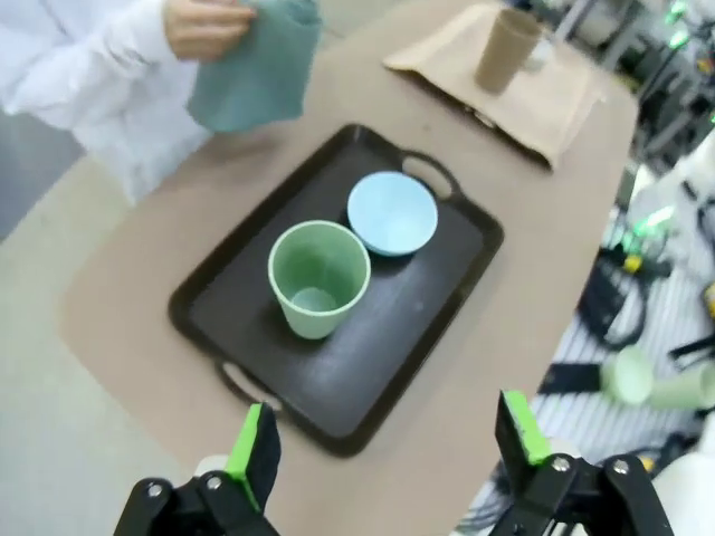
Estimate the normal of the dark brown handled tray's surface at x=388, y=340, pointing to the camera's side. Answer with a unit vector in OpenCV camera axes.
[0.14, -0.37, -0.92]

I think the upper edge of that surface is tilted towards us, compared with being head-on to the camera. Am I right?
no

